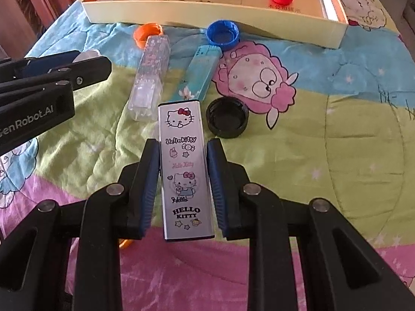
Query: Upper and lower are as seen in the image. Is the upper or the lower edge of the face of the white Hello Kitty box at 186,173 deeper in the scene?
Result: The upper edge.
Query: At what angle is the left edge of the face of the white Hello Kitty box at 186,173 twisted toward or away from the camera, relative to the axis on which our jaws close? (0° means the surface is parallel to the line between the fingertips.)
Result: Away from the camera by 6°.
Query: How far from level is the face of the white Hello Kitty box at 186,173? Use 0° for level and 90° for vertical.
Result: 7°.
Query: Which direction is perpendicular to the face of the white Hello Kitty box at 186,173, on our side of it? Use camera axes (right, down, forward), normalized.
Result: [0.00, -0.26, -0.97]
